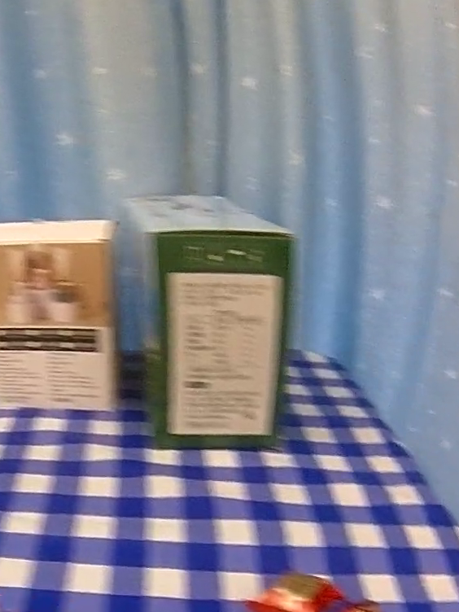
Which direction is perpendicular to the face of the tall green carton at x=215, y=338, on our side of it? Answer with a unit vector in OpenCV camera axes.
(0.20, 0.28, -0.94)
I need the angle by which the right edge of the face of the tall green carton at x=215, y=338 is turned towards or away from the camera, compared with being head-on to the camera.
away by 11 degrees
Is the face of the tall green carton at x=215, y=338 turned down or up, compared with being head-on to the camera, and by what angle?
down by 20 degrees
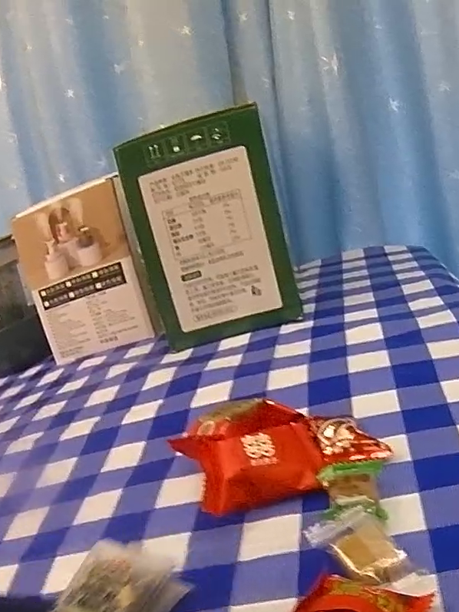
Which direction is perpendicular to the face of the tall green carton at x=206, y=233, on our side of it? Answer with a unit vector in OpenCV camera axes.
(-0.10, 0.26, -0.96)
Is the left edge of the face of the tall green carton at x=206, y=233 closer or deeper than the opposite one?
deeper
